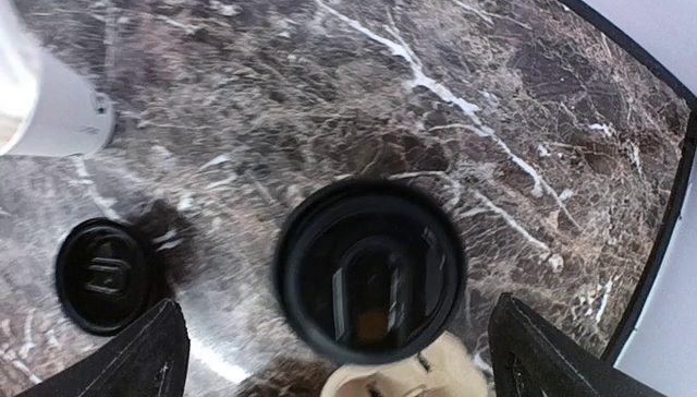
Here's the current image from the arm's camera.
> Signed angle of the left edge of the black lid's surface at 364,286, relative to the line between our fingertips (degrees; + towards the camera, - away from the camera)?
-3
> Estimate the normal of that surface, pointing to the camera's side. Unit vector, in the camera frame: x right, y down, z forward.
(-0.03, -0.01, -1.00)
